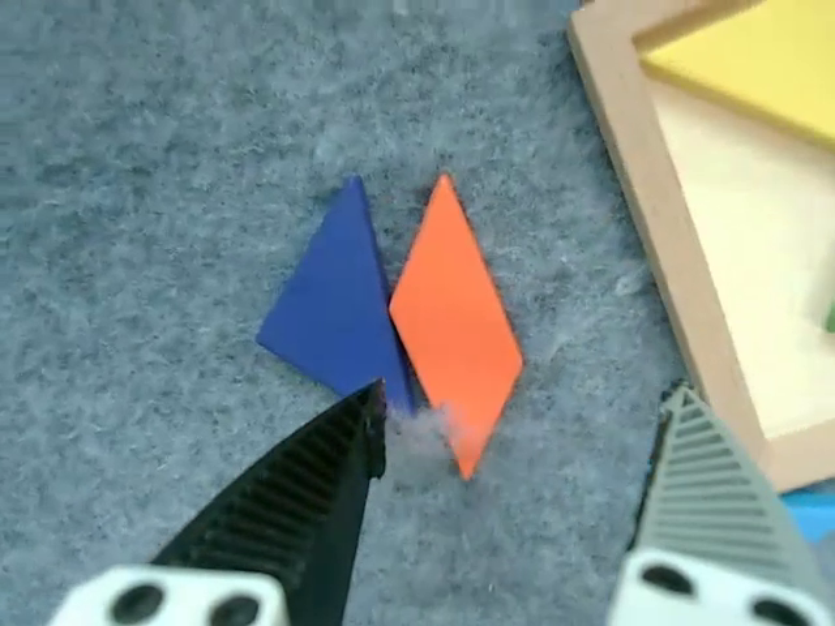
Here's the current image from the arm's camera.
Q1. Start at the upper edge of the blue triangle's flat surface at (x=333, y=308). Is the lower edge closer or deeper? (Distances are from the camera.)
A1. deeper

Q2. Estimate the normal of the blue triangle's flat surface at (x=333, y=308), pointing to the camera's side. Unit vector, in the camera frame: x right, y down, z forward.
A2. x=-0.03, y=0.20, z=-0.98

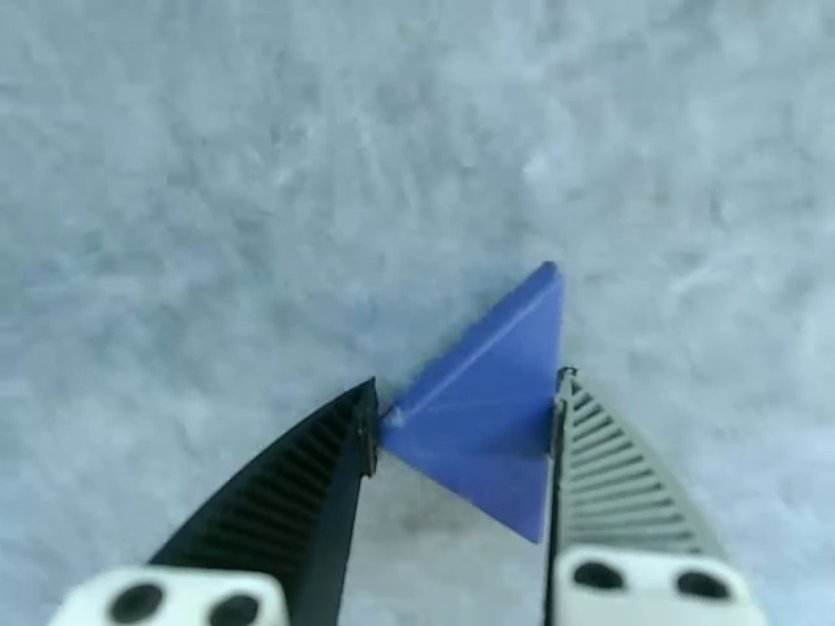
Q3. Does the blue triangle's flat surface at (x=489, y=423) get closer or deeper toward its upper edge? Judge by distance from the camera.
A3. closer

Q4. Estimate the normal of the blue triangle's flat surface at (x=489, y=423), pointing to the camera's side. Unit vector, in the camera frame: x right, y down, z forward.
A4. x=0.09, y=0.48, z=-0.87

